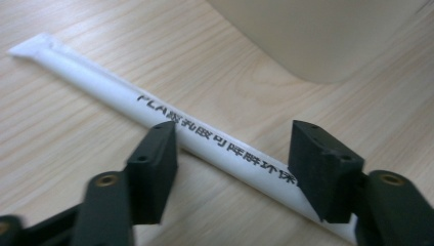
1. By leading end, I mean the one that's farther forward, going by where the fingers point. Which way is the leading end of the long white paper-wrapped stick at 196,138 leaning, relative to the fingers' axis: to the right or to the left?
To the left
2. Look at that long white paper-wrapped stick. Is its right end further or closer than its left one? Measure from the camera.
Closer
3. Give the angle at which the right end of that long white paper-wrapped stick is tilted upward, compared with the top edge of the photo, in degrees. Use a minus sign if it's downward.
-30
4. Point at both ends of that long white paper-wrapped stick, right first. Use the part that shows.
358,232 and 21,34
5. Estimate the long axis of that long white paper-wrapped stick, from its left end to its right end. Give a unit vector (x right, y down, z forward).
x=0.86, y=0.48, z=-0.19
